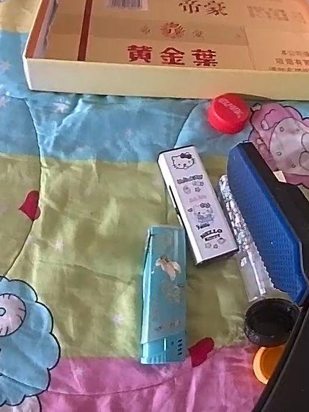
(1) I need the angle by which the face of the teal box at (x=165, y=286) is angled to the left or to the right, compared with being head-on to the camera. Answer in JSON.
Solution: {"direction": "right", "degrees": 15}
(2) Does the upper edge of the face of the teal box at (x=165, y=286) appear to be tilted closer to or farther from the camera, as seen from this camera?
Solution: farther
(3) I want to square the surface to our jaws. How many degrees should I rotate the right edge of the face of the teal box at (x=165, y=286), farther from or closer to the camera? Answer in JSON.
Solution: {"turn": "closer", "degrees": 6}
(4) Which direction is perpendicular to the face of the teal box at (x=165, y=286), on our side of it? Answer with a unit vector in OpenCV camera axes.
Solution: (0.22, -0.39, -0.90)
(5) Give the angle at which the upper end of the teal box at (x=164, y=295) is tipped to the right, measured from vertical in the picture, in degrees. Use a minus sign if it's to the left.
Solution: 0
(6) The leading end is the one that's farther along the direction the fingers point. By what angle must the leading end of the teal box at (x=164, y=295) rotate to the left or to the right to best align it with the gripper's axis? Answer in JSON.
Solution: {"turn": "left", "degrees": 4}
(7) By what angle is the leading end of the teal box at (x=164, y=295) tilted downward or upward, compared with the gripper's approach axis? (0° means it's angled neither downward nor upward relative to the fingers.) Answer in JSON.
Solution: {"direction": "up", "degrees": 26}
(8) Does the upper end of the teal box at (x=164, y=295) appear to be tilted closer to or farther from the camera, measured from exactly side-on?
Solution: farther
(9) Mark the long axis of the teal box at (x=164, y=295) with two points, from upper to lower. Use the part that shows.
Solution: (x=164, y=225) and (x=163, y=364)
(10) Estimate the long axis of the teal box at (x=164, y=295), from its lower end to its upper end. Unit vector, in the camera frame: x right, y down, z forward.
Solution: (-0.01, -0.91, 0.40)
